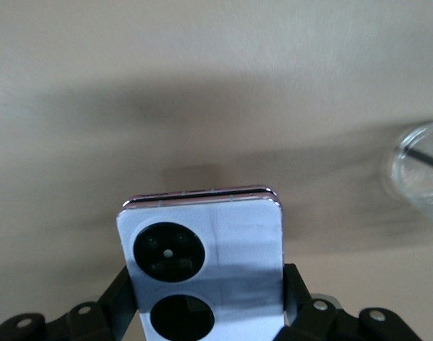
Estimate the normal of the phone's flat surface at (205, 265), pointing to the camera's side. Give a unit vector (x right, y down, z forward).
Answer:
x=-0.02, y=0.28, z=-0.96
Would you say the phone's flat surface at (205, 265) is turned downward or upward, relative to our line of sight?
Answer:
Downward
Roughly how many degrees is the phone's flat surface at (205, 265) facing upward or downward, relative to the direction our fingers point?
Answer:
Downward by 10 degrees
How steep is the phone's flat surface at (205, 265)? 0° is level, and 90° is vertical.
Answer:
3 degrees
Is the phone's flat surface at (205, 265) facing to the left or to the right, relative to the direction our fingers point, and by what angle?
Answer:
To the right by 1 degree
